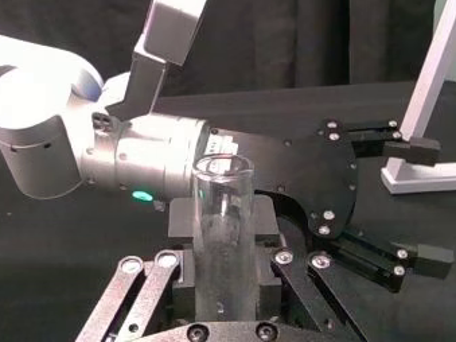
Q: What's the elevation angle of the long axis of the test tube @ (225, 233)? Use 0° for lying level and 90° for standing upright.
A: 62°.
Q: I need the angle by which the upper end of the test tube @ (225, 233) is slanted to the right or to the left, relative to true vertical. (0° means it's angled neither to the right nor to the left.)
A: 3° to the right.
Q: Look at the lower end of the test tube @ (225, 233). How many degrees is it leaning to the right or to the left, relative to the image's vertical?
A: 1° to the right.
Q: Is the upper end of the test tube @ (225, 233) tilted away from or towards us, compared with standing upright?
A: Away from us.
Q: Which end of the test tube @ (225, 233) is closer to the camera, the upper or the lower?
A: The upper end.
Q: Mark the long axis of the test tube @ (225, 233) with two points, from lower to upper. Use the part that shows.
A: (226, 322) and (224, 154)
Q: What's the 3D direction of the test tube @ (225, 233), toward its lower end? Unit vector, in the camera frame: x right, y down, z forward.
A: [0.01, 1.00, 0.10]
